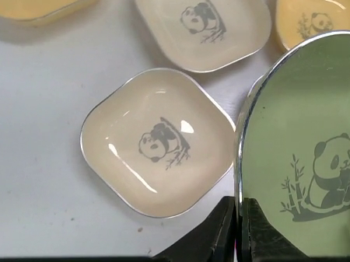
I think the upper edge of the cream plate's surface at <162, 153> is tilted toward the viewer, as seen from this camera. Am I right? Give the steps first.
Normal (right, down, forward): (0.04, -0.21, -0.98)
Result: No
